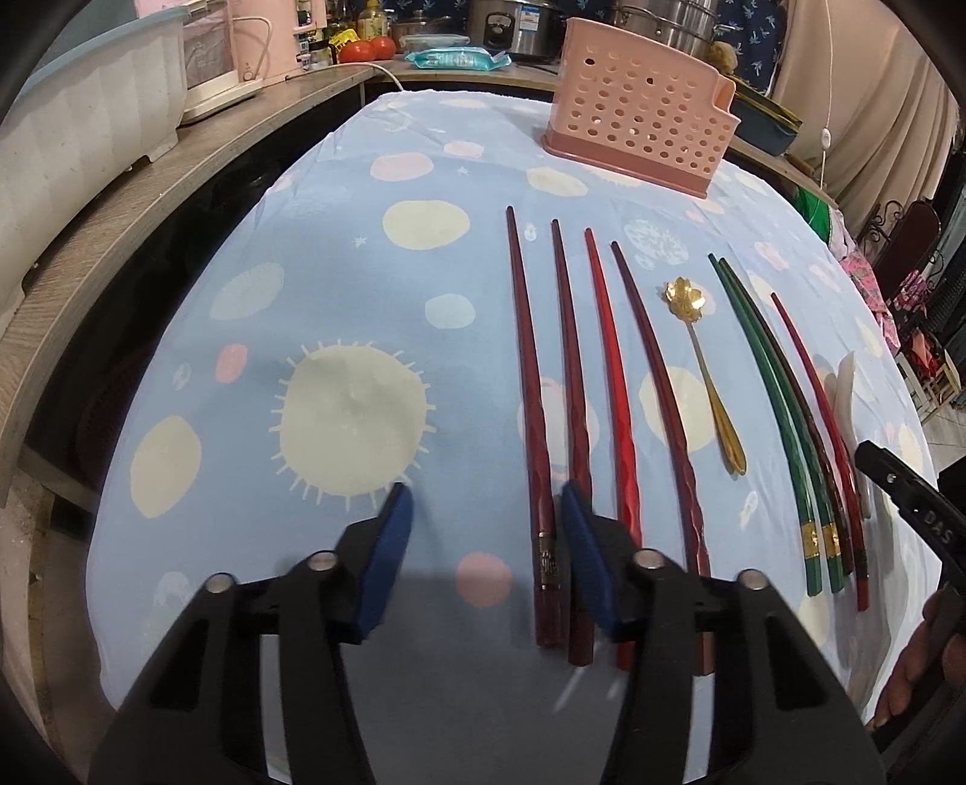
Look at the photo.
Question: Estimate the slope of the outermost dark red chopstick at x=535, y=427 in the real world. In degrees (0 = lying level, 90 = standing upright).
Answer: 0°

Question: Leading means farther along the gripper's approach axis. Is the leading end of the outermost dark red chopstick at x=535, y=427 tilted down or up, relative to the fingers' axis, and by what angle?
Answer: up by 43°

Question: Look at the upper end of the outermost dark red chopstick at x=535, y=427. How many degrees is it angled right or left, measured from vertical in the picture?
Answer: left by 5°

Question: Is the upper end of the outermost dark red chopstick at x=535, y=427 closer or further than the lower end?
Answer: further

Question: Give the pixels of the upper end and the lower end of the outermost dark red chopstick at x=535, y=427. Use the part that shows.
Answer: x=508, y=206 and x=550, y=647

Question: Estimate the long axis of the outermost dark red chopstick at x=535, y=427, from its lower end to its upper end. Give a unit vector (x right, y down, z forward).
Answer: x=-0.02, y=-0.86, z=0.52

